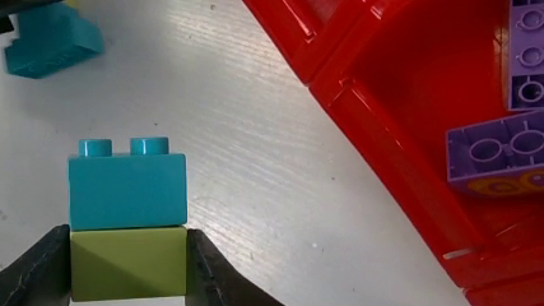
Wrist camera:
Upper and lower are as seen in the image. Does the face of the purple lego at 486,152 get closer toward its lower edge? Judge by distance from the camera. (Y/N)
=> Y
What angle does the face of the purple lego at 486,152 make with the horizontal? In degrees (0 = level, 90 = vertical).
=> 33 degrees
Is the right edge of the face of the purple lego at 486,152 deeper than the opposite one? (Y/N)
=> N
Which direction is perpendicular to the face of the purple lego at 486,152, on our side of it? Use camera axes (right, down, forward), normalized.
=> (-0.43, -0.52, -0.74)
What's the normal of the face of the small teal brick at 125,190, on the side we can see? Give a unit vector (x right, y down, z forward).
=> (0.34, -0.07, -0.94)
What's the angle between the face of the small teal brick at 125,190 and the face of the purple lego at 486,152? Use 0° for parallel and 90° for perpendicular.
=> 55 degrees
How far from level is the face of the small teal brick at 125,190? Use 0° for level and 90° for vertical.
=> 34 degrees
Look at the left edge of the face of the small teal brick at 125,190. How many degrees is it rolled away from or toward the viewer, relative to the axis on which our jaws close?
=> 7 degrees toward
